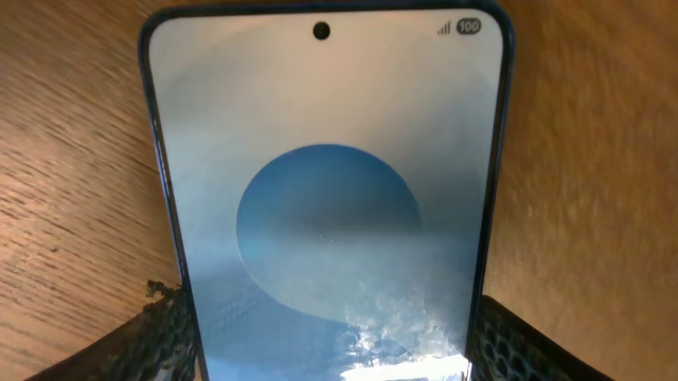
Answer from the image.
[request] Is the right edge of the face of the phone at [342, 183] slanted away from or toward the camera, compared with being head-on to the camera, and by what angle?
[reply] Away by 2 degrees.
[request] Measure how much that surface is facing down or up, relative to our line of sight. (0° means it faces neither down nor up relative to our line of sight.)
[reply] Down by 17 degrees.
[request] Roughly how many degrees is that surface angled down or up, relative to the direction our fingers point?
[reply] Up by 8 degrees.
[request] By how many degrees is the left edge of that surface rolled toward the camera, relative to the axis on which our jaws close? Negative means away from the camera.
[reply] 2
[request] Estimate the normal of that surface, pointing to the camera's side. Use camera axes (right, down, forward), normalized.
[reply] x=0.03, y=0.31, z=-0.95
